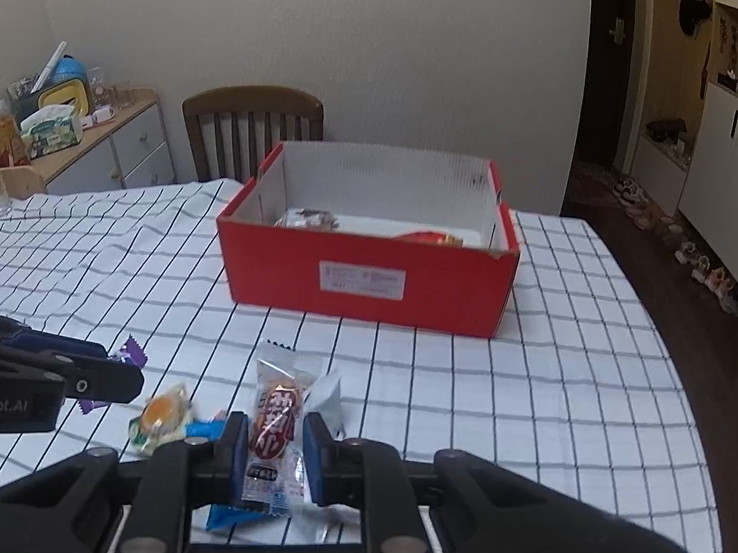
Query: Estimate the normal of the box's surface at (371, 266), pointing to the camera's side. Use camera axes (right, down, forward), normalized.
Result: [-0.15, 0.65, -0.74]
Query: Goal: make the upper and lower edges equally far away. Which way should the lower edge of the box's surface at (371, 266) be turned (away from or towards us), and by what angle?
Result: Turn it towards us by 40°.
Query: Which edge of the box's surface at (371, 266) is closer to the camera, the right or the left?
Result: Right.
